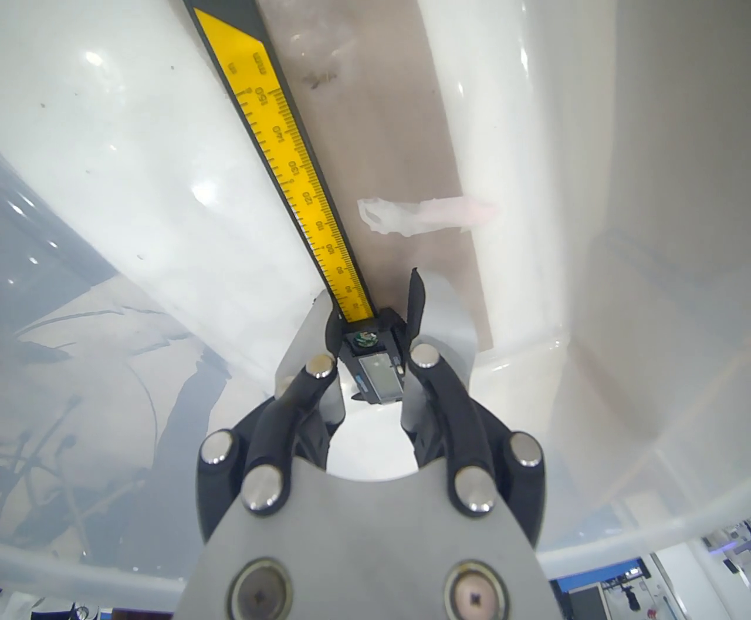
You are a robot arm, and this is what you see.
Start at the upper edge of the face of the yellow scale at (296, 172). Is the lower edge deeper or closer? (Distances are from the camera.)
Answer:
Deeper.
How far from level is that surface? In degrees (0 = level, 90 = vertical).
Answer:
1 degree.
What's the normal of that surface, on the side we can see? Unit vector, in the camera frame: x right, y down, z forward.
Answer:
(0.07, 0.68, -0.73)
